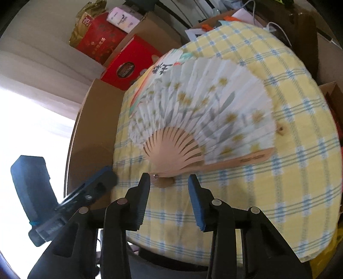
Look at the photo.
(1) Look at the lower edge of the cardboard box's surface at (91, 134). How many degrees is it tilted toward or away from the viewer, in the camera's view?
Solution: Toward by 17°
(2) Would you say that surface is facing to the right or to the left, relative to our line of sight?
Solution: Right
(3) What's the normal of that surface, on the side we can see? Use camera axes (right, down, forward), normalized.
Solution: x=0.75, y=-0.25, z=-0.61
